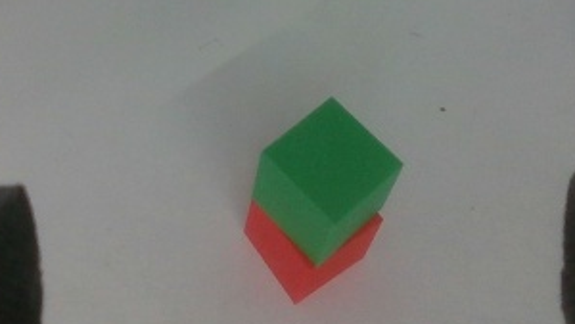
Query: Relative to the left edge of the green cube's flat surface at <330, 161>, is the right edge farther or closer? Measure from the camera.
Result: Farther.
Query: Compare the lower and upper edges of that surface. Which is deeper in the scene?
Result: Upper.
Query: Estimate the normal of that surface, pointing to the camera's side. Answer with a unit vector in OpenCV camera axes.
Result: x=0.10, y=-0.47, z=-0.88
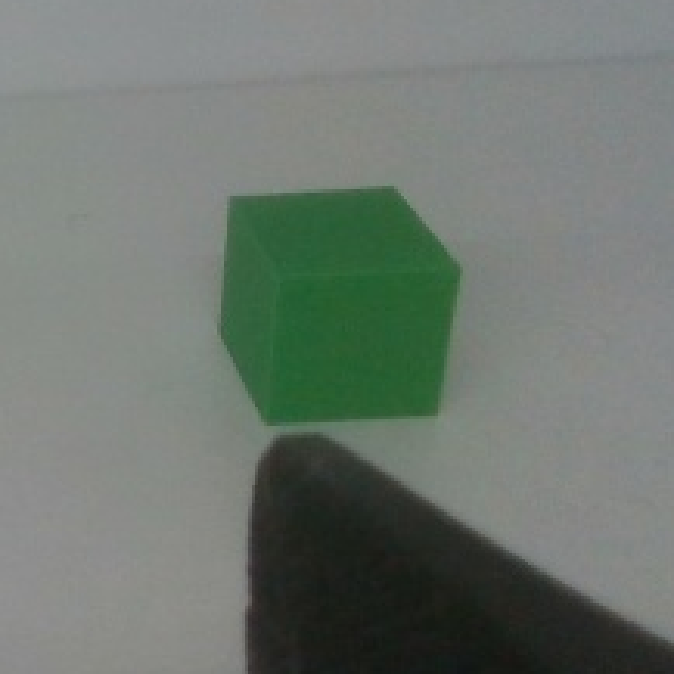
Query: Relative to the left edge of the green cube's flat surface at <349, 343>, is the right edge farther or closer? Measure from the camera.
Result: Farther.
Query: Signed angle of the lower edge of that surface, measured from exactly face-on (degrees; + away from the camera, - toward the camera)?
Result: 30
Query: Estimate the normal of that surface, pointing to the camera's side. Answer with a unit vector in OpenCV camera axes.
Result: x=0.28, y=0.48, z=-0.83
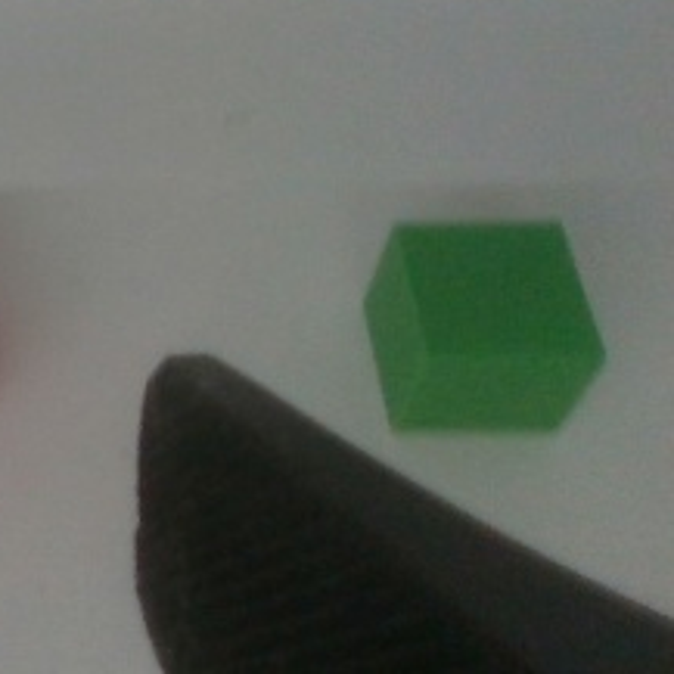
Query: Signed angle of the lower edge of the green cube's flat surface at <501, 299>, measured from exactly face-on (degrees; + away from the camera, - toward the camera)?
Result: -33
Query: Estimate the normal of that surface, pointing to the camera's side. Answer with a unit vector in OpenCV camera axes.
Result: x=0.12, y=-0.51, z=-0.85
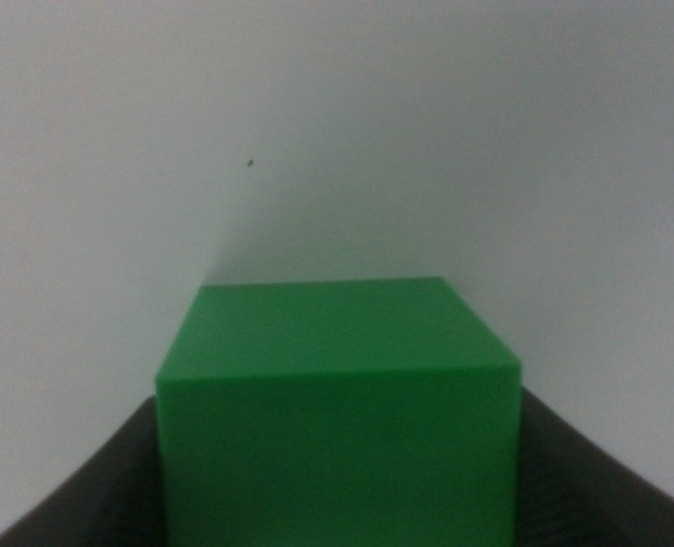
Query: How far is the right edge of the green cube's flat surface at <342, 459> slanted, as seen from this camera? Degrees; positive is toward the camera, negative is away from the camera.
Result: -6
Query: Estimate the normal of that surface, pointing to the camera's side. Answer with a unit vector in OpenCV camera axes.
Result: x=0.08, y=0.18, z=-0.98
